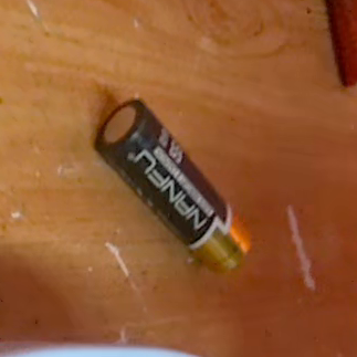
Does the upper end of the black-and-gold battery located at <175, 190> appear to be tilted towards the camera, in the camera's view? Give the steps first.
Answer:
Ends: upper <111, 114>; lower <238, 265>
Axis, lower to upper (right, down, forward): [-0.57, -0.62, -0.54]
Result: yes
